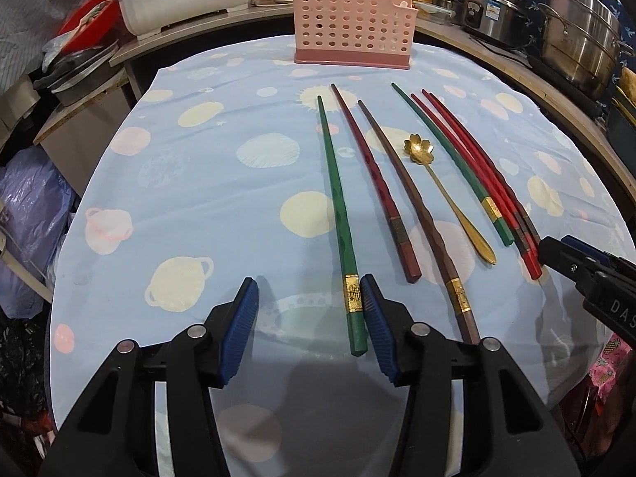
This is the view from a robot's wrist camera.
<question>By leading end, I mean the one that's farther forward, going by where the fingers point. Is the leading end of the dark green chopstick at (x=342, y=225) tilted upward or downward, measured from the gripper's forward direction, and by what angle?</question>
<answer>36° up</answer>
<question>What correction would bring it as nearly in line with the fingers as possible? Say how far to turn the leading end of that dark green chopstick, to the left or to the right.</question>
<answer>Turn it 3° right</answer>
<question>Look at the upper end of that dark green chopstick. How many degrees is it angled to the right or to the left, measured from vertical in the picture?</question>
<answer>9° left</answer>
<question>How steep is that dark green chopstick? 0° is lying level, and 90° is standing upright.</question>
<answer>1°</answer>
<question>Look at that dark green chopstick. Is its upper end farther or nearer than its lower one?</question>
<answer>Farther</answer>
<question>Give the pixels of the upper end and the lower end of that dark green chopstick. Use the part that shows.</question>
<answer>(x=318, y=95) and (x=359, y=356)</answer>
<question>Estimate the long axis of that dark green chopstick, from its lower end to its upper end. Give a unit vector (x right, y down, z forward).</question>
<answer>x=-0.07, y=-0.83, z=0.56</answer>
